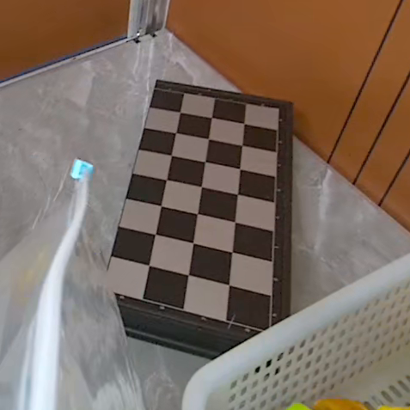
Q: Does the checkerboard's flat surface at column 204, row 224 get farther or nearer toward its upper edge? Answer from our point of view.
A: Farther.
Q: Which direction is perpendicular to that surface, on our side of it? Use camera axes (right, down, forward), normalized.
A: [0.18, -0.67, -0.72]
